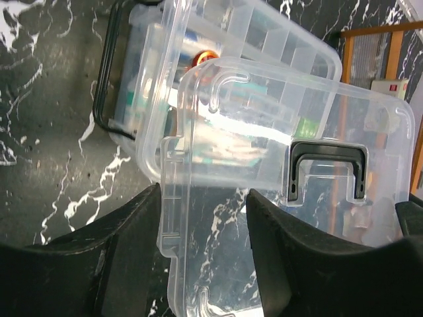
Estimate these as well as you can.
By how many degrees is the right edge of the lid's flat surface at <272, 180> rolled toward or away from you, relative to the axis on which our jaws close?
away by 26 deg
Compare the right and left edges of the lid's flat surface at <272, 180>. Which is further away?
right
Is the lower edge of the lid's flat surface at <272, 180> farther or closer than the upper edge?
farther
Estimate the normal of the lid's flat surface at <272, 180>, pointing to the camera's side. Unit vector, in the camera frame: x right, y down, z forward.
(0.45, 0.09, -0.89)
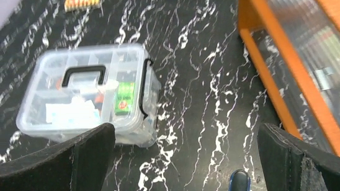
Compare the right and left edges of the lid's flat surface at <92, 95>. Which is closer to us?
right
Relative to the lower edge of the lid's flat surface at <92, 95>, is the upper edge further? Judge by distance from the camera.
yes
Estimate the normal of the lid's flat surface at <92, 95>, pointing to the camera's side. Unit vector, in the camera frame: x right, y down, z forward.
(-0.24, -0.40, -0.89)
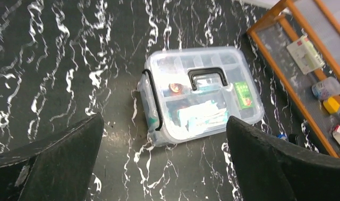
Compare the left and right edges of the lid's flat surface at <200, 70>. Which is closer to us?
left
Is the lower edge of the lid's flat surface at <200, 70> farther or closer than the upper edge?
closer
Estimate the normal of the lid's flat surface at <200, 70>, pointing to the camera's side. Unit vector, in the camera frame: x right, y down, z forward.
(0.35, -0.26, -0.90)
